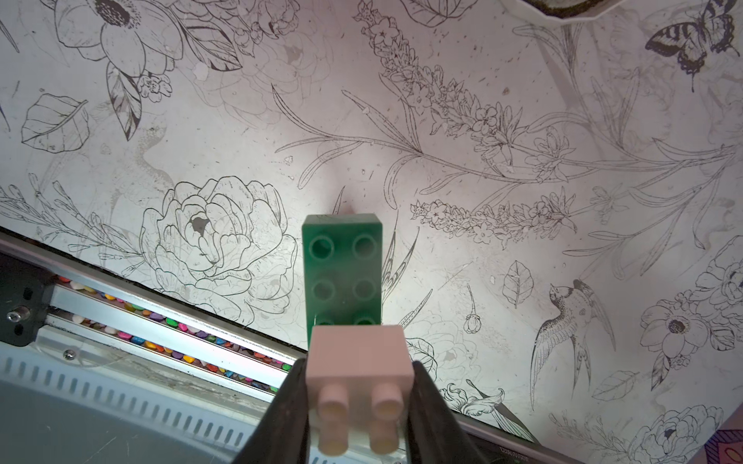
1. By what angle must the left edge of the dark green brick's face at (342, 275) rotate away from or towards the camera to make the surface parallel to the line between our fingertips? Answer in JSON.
{"turn": "away", "degrees": 6}
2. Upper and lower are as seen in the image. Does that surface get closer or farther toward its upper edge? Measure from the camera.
closer
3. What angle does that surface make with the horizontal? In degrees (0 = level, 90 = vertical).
3°
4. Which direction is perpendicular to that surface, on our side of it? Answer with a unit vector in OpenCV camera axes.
[0.15, 0.22, -0.96]
